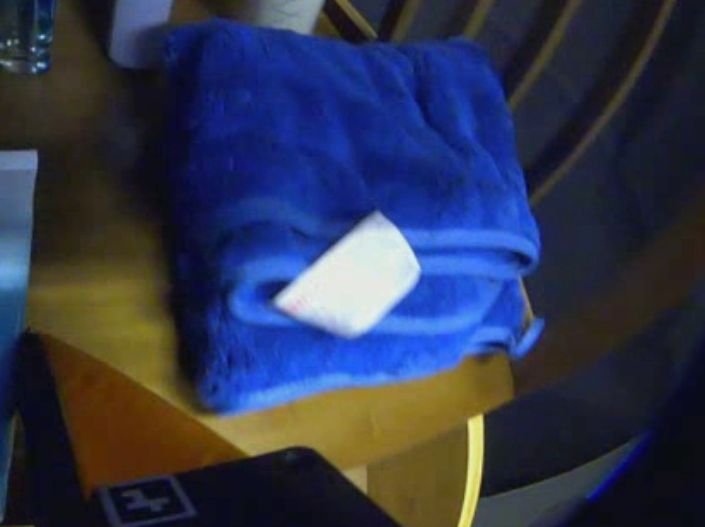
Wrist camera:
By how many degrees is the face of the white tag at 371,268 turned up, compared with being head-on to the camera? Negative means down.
26
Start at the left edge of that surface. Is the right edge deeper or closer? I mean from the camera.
Deeper
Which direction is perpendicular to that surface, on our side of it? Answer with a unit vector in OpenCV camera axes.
[0.43, -0.39, -0.81]
